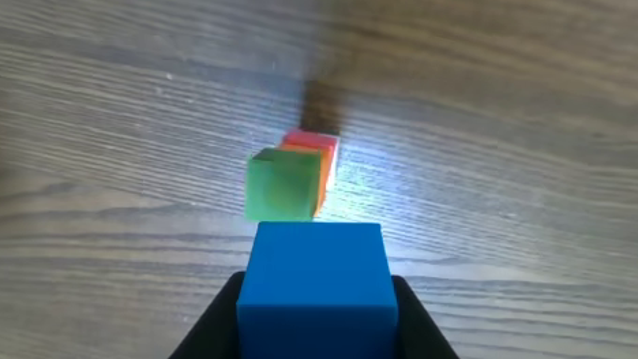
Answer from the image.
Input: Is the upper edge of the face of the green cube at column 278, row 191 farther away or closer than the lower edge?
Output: closer
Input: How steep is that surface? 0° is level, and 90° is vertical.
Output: 5 degrees
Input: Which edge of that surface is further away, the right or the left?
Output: the left edge
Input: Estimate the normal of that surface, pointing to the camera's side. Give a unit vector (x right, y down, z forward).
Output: x=-0.11, y=0.13, z=-0.98
